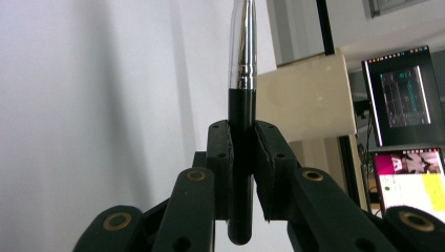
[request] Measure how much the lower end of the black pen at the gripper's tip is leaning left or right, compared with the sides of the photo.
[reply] 0°
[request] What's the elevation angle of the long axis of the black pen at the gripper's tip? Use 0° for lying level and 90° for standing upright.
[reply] 11°
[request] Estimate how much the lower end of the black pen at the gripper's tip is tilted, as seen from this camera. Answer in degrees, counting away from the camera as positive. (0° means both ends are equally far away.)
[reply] 6
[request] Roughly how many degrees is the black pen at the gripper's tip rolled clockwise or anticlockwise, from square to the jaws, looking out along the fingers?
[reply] 0°
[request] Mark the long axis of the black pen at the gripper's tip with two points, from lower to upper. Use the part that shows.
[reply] (241,244) and (243,0)
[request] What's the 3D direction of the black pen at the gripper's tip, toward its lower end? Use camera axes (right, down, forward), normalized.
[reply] [0.00, 1.00, 0.09]
